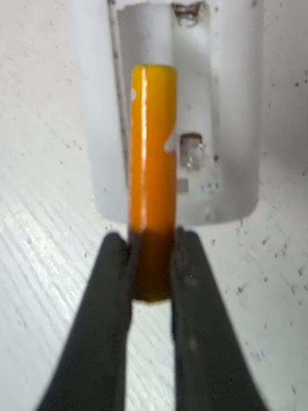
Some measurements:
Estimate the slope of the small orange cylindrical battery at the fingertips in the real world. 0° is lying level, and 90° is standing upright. 12 degrees.
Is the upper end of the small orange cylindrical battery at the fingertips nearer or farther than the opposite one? Nearer.
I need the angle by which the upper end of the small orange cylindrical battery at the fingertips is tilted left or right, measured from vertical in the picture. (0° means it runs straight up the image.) Left by 1 degree.
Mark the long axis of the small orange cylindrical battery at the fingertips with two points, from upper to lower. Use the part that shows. x=152, y=65 and x=154, y=301
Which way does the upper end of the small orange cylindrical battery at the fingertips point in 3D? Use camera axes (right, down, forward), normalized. x=-0.01, y=-0.98, z=-0.19
